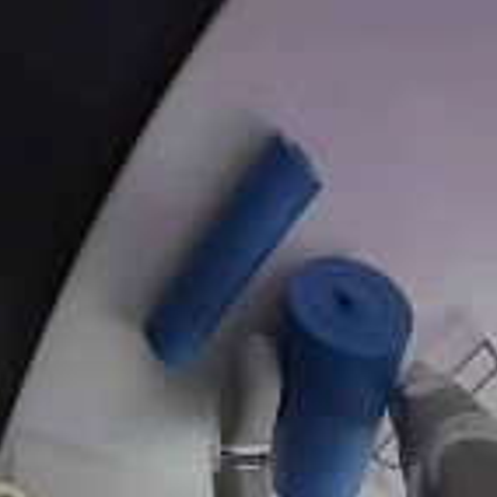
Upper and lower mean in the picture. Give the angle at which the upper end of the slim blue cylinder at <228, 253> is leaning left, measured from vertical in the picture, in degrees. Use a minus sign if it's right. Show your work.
Ends: upper <301, 153>; lower <160, 356>
Result: -35
